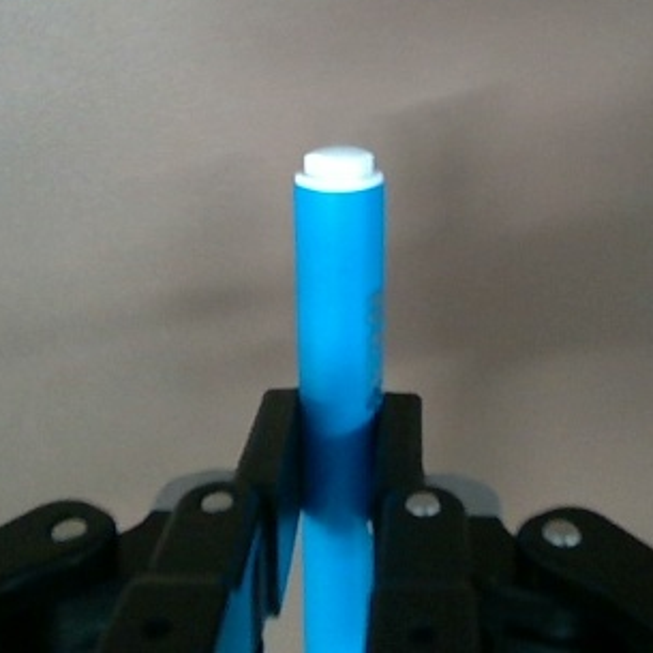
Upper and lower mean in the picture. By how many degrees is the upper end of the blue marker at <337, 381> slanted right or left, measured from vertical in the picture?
0°.
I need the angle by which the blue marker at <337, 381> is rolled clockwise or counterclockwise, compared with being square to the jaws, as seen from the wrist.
Clockwise by 2°.
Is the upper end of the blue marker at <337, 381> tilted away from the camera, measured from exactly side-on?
Nope.
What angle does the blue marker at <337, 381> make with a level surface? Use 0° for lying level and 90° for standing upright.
9°.
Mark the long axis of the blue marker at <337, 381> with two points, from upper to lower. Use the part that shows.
<338, 146> and <336, 652>
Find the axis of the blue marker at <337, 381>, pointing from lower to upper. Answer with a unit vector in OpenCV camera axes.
(-0.01, -0.95, -0.32)
